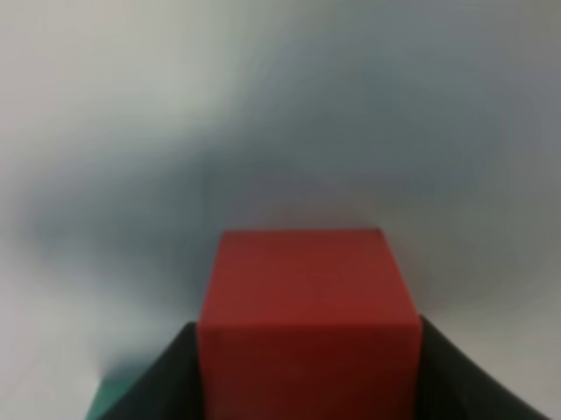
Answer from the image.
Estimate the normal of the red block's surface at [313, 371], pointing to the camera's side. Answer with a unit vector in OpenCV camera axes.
x=0.03, y=0.30, z=-0.95
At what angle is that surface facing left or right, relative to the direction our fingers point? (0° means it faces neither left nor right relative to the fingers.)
right by 1°
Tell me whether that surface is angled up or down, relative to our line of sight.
down
